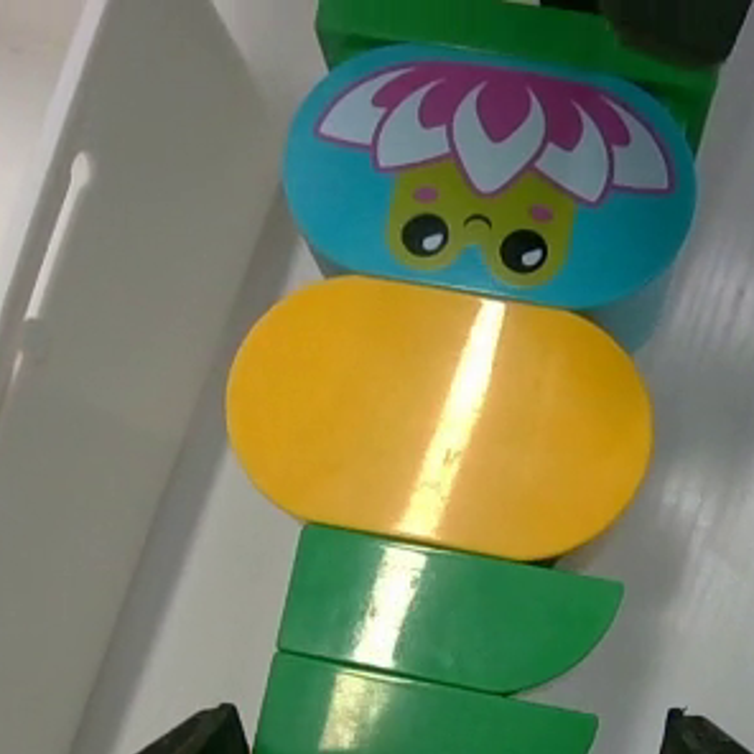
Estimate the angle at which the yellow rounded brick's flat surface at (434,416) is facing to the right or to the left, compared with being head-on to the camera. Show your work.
Normal (right, down, forward): [-0.15, -0.33, -0.93]
Result: 6 deg to the left
